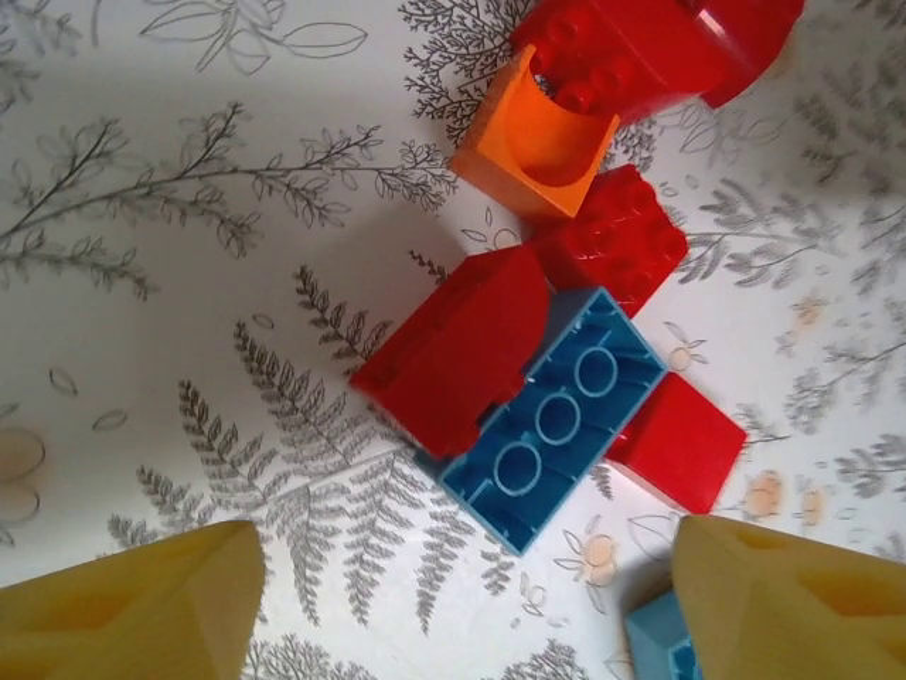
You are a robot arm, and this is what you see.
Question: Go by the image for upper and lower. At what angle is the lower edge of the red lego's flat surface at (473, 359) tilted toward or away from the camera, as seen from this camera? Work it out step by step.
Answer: Normal (right, down, forward): (0.35, 0.02, -0.94)
Result: 3° away

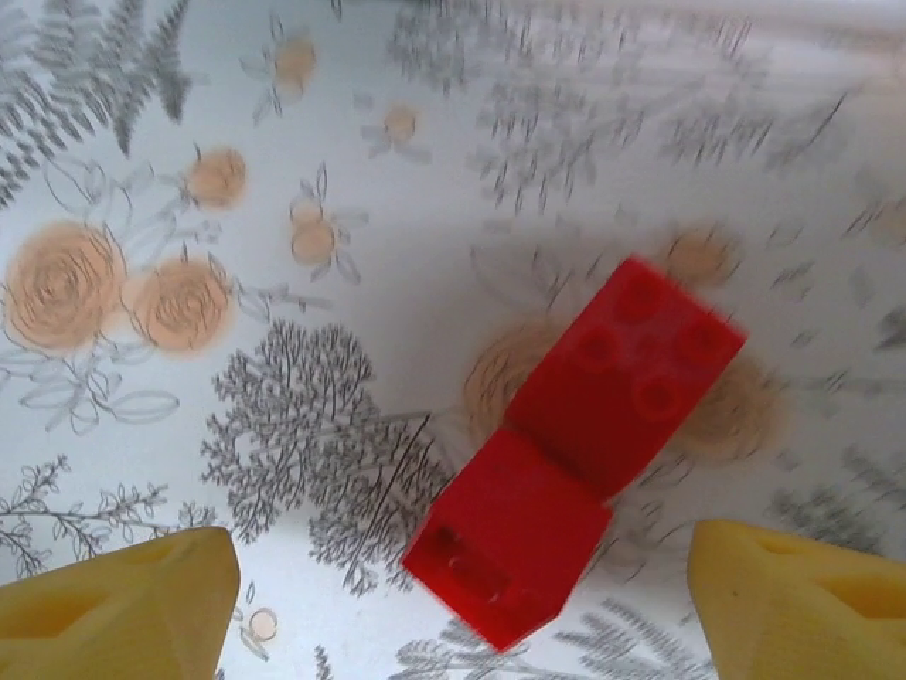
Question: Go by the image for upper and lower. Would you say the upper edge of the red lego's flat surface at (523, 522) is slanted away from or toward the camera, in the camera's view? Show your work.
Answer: Normal (right, down, forward): (0.15, -0.57, -0.81)
Result: away

